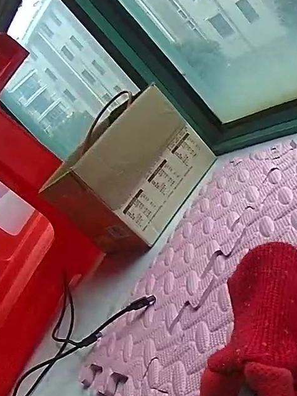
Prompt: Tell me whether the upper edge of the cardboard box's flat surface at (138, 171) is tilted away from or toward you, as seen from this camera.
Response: Away.

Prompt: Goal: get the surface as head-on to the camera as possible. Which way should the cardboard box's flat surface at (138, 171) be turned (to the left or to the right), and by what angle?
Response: Turn it 28° left.

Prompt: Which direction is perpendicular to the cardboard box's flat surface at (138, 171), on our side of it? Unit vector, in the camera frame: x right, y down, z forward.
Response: [0.47, -0.14, -0.87]

